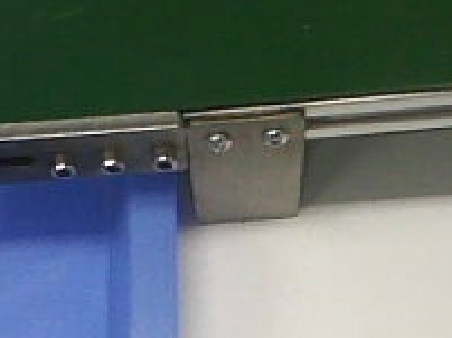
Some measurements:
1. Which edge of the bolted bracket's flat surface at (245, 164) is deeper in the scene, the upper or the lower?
Lower
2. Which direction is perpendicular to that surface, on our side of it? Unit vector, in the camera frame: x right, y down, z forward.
(0.10, 0.88, -0.46)
